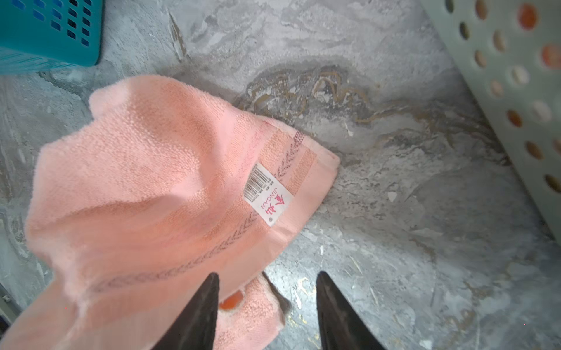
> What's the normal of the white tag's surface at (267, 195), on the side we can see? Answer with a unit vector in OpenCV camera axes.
x=-0.20, y=0.08, z=-0.98
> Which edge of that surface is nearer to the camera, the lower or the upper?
The upper edge.
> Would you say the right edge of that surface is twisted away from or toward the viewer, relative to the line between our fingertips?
Toward the viewer.
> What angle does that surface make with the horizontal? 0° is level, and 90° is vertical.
8°.
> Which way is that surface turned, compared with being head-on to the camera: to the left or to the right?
To the left.
